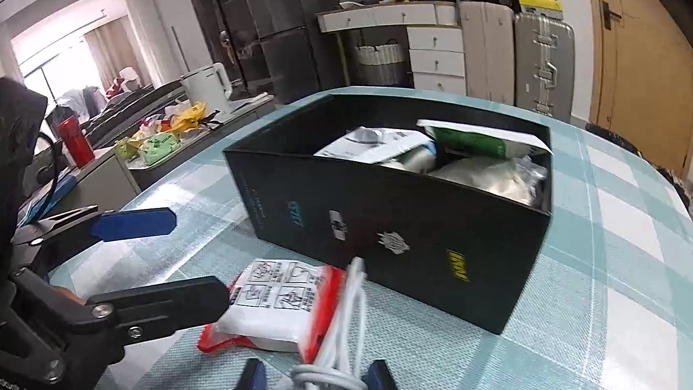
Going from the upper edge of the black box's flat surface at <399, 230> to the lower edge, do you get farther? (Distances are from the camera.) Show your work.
Normal (right, down, forward): x=-0.54, y=0.48, z=-0.69
Result: Yes.
